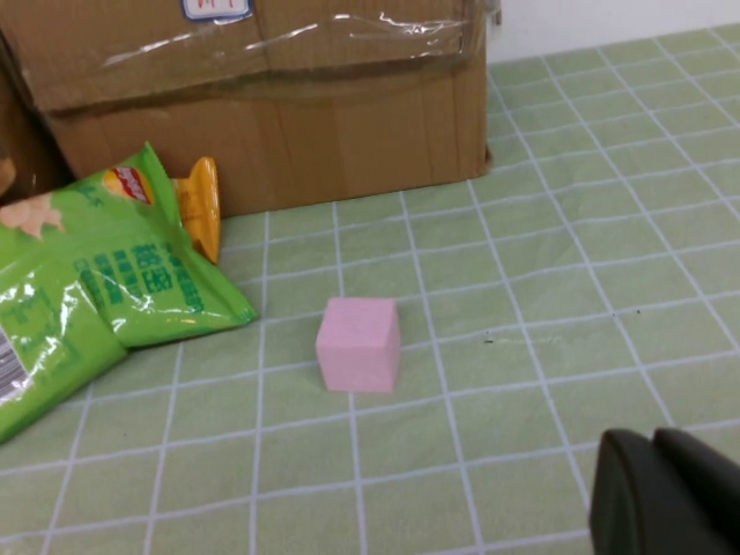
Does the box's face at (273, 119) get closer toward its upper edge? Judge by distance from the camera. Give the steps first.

Normal (right, down, forward): [0.10, 0.74, -0.67]
Result: yes

